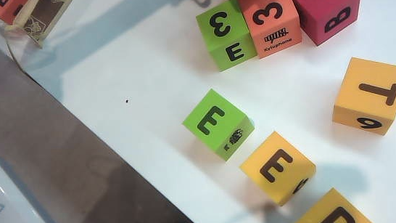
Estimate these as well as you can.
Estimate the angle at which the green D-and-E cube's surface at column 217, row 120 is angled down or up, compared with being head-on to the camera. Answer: 19° up
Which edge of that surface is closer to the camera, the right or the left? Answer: the right edge
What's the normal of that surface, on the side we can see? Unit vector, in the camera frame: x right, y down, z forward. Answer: x=-0.32, y=-0.34, z=-0.88
